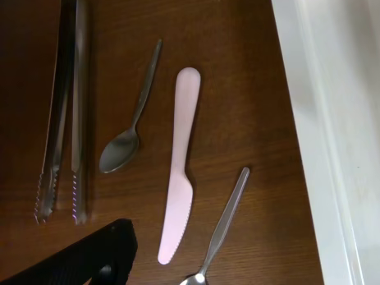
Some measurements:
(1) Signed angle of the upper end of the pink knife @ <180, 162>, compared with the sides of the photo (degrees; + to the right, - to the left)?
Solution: 5
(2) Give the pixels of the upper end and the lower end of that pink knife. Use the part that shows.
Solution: <189, 67> and <171, 263>
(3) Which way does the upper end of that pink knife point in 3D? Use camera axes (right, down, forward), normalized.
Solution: [0.08, -1.00, 0.05]
